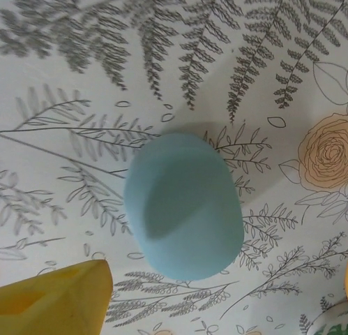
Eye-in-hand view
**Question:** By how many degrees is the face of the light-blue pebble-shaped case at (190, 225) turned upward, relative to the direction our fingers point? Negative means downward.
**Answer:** 1

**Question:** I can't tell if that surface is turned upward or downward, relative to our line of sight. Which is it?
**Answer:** Downward.

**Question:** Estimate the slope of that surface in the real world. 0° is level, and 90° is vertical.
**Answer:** 1 degree.

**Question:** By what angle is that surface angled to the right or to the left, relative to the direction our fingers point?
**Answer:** To the right by 13 degrees.

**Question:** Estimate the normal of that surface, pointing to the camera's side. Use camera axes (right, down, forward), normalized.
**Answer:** x=0.06, y=0.39, z=-0.92

